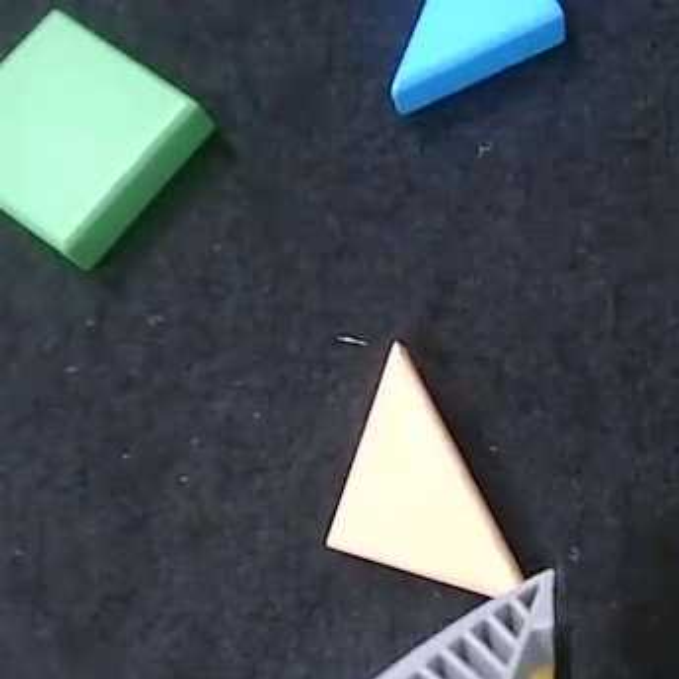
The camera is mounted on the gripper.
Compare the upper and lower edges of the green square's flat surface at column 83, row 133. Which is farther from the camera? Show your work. Normal (right, down, forward): [-0.29, -0.32, -0.90]
Result: The upper edge
